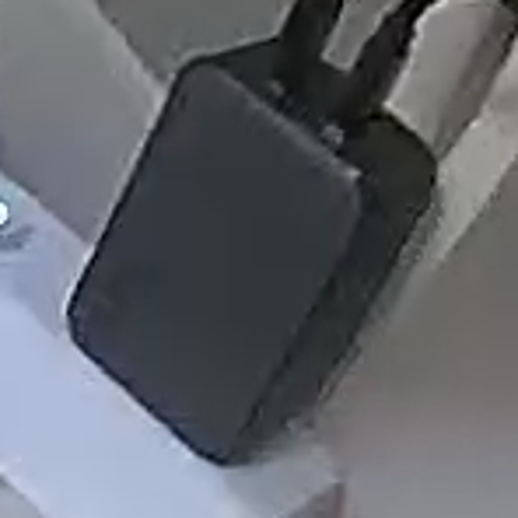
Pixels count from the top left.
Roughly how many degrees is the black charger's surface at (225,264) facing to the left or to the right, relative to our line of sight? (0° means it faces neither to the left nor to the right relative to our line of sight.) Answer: 26° to the left
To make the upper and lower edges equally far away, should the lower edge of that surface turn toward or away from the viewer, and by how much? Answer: turn it 16° toward the viewer
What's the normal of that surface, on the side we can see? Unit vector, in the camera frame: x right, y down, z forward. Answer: (-0.41, 0.25, -0.88)
